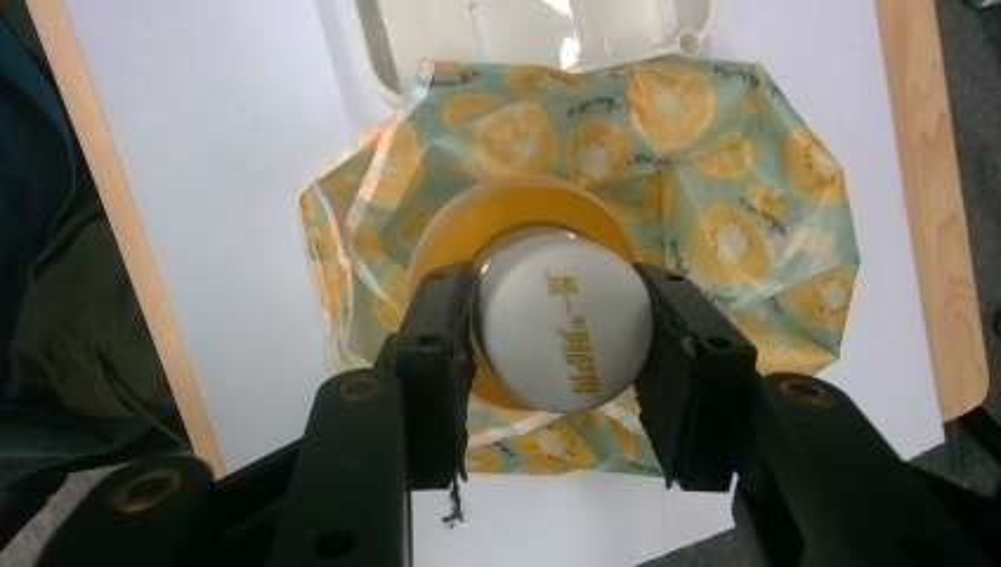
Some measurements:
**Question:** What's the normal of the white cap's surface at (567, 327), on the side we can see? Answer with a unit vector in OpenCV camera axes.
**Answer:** [0.07, 0.04, -1.00]

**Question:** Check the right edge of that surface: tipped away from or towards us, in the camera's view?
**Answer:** away

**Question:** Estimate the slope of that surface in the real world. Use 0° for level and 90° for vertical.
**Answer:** 6°

